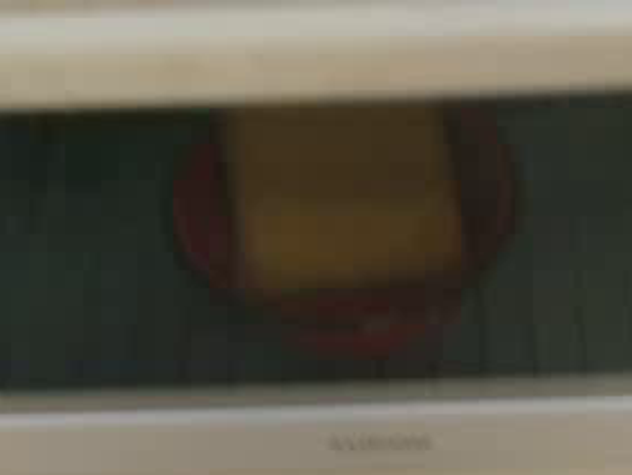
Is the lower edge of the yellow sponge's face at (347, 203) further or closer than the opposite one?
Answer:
Further.
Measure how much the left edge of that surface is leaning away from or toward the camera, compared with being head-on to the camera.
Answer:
5 deg away from the camera.
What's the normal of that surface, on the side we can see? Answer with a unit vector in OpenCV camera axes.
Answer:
[-0.08, 0.69, -0.72]
